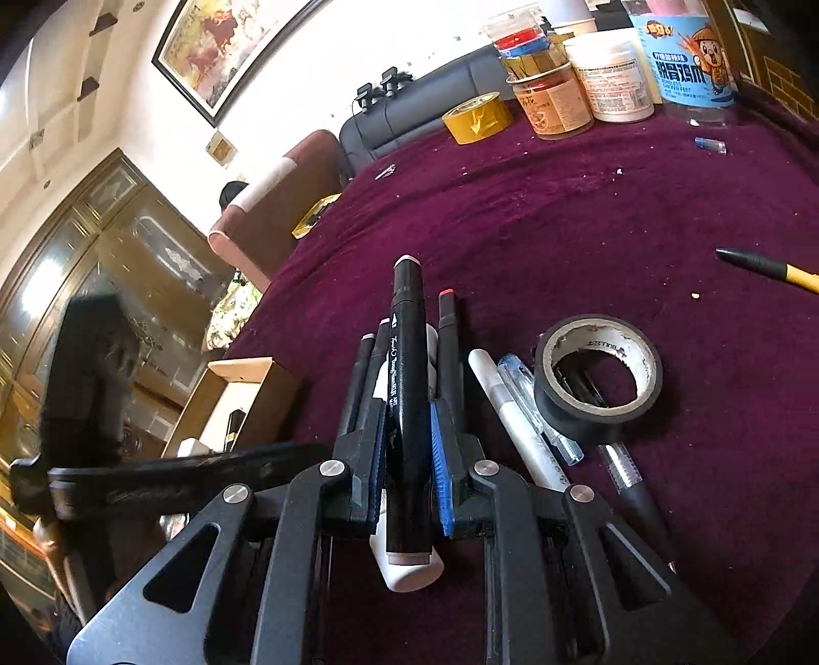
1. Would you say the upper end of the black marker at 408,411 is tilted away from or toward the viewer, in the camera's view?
Away from the viewer
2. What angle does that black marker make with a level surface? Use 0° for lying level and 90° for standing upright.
5°
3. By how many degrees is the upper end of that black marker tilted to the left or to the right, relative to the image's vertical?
0°
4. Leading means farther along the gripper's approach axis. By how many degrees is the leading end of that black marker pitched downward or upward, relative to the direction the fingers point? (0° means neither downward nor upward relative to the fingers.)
Upward by 38°
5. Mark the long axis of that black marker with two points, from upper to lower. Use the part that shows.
407,255 and 409,565
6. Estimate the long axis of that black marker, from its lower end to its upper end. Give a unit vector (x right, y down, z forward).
[-0.01, -0.80, 0.60]
